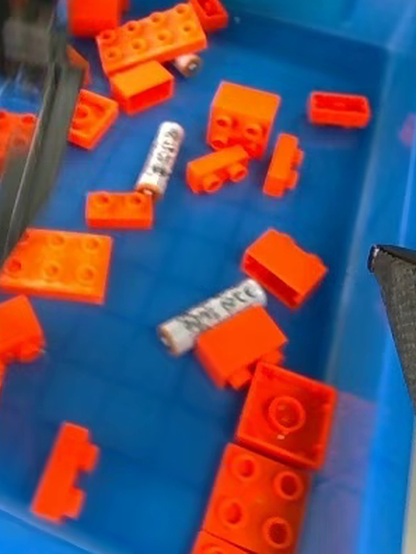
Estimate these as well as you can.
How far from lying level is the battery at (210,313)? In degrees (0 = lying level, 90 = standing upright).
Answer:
3°
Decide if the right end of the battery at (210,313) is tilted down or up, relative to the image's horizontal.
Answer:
up
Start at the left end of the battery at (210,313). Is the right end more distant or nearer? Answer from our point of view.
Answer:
more distant
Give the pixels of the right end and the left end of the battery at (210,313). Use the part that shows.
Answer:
(259,284) and (162,343)
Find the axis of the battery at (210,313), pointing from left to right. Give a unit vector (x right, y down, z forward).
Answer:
[0.80, -0.48, 0.36]
